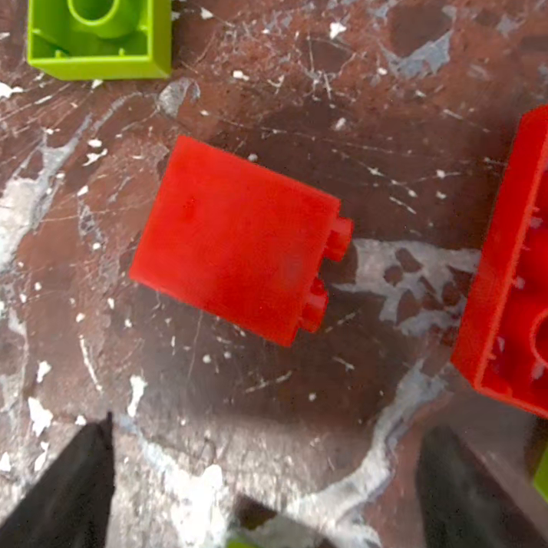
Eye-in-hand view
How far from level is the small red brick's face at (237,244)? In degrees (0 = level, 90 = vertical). 1°.
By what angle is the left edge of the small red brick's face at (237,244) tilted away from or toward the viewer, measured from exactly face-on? 6° away.
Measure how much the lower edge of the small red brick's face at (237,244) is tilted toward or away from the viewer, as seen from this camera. 4° away.
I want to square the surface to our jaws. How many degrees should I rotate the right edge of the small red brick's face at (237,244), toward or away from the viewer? Turn it 5° away from the viewer.
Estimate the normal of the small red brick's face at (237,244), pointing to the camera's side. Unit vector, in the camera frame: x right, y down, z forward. (-0.04, 0.13, -0.99)
